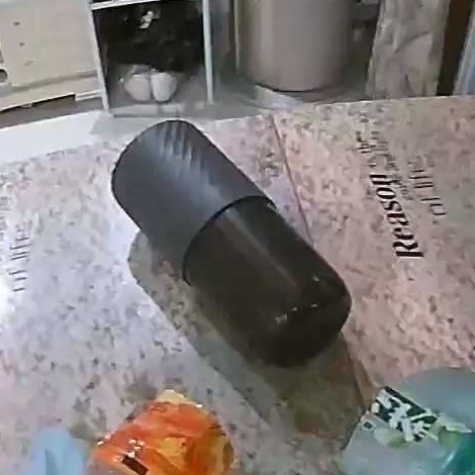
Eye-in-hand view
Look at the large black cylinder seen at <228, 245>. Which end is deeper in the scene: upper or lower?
the upper end
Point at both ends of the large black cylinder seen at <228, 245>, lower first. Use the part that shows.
<321, 353> and <136, 136>
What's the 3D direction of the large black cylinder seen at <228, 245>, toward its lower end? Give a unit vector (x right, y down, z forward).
x=0.59, y=0.68, z=-0.44
